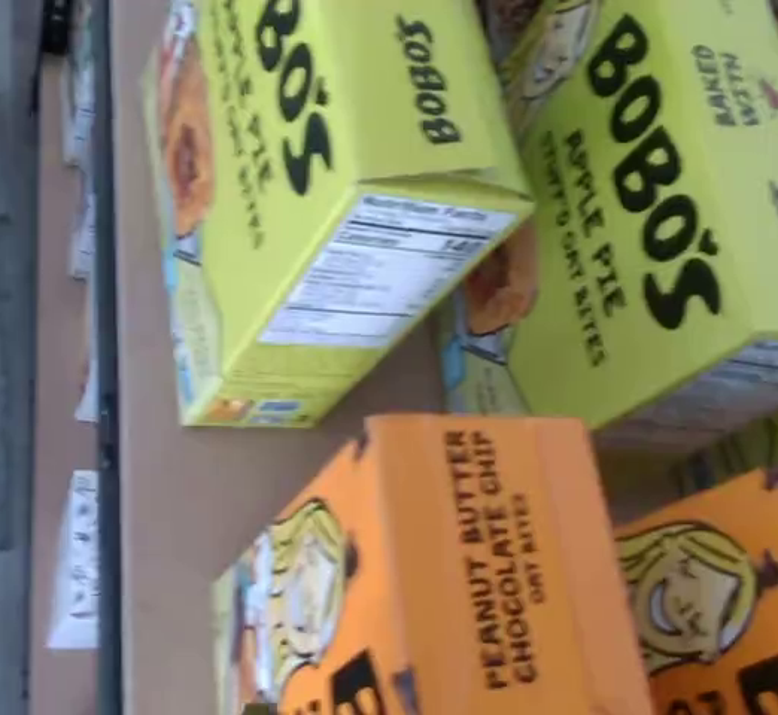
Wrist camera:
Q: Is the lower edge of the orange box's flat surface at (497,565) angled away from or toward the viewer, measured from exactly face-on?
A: Toward the viewer
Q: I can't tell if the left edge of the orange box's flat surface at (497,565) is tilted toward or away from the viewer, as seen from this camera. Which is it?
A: Toward the viewer
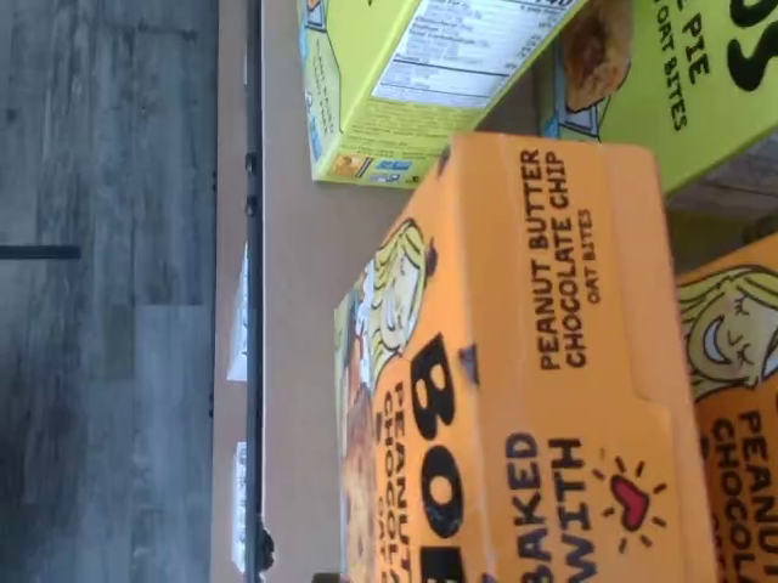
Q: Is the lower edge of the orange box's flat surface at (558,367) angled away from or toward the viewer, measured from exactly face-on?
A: Toward the viewer
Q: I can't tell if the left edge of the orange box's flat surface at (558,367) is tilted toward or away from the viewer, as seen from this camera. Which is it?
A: Toward the viewer
